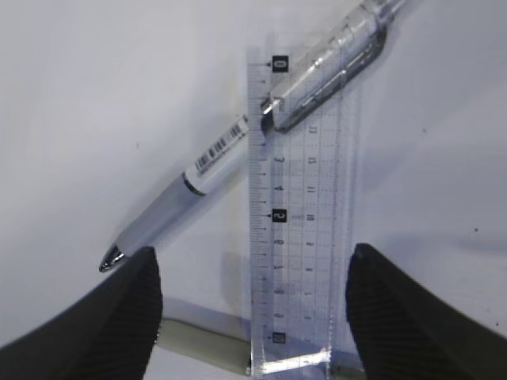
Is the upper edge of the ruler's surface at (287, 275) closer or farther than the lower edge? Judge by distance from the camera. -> closer
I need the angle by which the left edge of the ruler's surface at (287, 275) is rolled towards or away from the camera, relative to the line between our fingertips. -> away by 4°
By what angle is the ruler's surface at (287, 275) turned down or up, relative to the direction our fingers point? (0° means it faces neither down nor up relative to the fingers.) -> up by 8°
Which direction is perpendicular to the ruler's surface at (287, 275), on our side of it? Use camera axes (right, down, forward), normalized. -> (-0.04, 0.32, -0.95)
